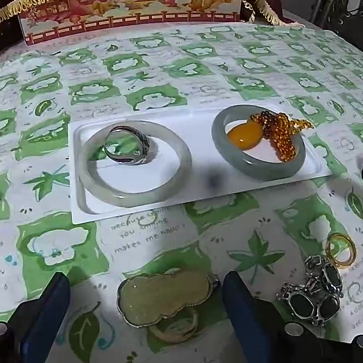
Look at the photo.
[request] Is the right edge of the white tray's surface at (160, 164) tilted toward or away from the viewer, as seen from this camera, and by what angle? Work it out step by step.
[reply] Normal (right, down, forward): (0.11, -0.62, -0.78)
Result: 3 deg away
